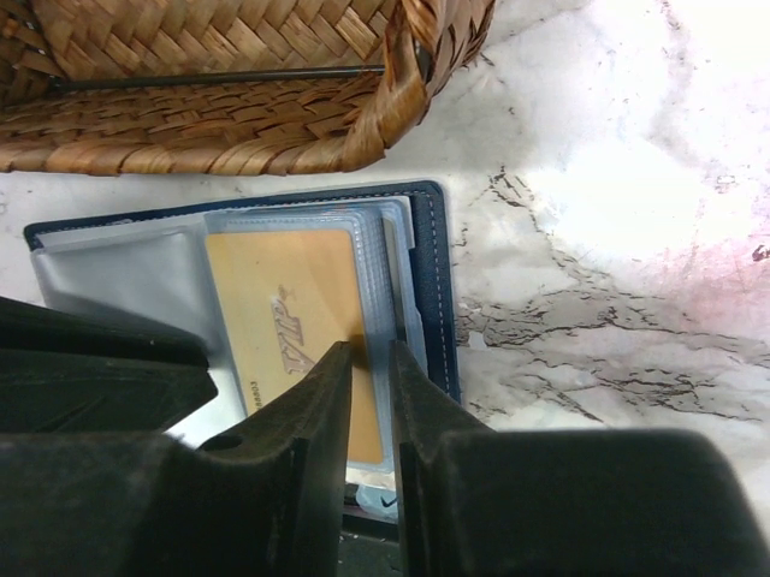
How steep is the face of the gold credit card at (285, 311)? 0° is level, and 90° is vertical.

3 degrees

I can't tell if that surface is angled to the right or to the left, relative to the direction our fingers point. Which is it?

To the left

